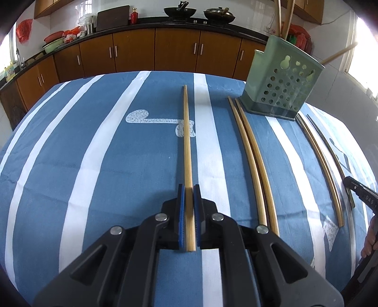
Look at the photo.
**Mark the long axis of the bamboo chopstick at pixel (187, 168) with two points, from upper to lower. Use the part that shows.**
(185, 84) and (190, 251)

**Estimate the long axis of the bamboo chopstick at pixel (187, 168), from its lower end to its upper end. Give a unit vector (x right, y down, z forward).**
x=-0.03, y=-0.77, z=0.64

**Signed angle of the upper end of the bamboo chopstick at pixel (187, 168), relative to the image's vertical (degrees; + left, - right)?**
2

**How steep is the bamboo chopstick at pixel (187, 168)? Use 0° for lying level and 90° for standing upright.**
1°.

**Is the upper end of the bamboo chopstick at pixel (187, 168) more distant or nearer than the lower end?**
More distant.

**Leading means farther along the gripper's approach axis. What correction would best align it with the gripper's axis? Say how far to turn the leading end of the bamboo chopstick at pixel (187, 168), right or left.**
Turn it right by 2°.

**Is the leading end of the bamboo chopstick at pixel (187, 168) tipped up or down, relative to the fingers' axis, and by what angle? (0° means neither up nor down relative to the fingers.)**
Up by 35°.

